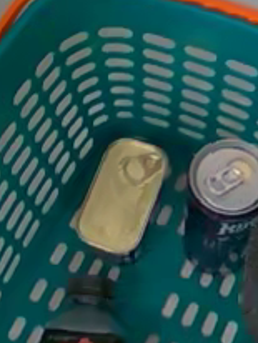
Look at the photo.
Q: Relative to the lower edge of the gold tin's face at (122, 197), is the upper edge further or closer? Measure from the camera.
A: further
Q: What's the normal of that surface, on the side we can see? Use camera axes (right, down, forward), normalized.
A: [-0.05, -0.41, -0.91]
